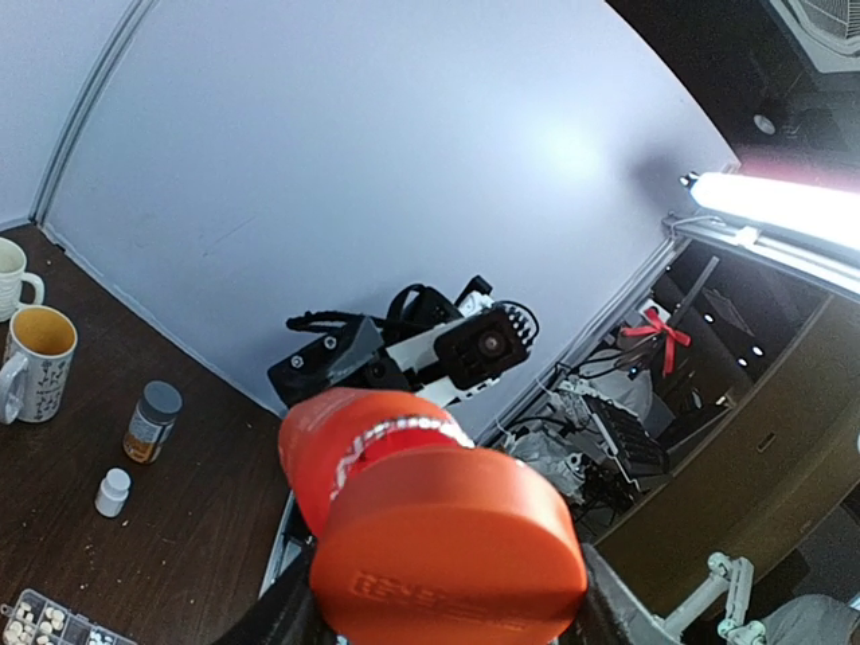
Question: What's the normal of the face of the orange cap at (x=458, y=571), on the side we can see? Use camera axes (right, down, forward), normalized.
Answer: (-0.04, 0.25, -0.97)

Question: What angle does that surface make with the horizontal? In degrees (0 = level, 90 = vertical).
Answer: 88°

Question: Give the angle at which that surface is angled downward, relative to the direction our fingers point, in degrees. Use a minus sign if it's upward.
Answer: -8

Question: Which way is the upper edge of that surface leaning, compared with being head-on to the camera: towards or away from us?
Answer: Towards us

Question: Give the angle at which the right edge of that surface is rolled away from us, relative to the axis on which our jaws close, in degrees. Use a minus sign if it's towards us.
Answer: 0

